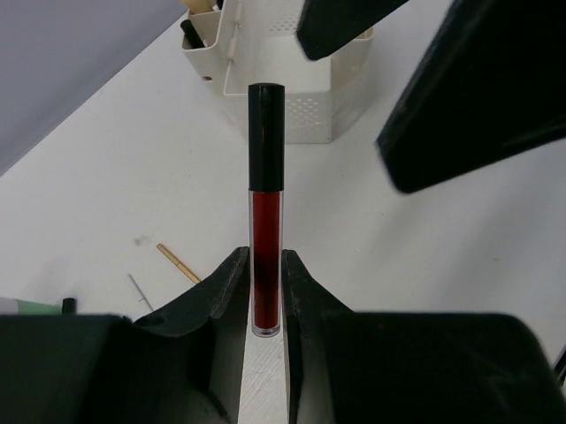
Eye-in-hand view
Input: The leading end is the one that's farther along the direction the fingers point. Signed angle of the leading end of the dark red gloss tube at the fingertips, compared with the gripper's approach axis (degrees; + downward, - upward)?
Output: -56
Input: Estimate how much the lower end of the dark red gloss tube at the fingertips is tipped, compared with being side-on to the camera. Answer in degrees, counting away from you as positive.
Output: 18
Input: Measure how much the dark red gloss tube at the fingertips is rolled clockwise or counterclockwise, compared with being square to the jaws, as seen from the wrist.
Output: 1° CW.
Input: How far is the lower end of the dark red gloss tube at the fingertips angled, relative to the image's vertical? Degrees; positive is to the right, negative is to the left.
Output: 0
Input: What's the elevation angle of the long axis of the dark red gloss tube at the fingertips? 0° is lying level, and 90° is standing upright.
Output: 38°.
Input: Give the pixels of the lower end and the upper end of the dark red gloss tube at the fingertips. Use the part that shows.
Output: (x=265, y=336) and (x=267, y=83)
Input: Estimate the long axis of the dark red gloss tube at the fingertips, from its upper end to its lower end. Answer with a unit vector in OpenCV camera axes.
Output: (-0.02, 0.96, 0.28)
